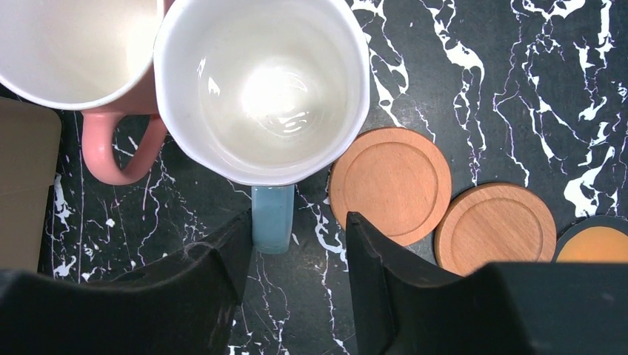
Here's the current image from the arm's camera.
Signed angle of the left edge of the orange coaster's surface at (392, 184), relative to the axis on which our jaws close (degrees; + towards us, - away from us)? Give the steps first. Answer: Normal (right, down, forward): x=-0.02, y=0.13, z=-0.99
Line between the fingertips: x=1.00, y=-0.01, z=0.01
Result: -2
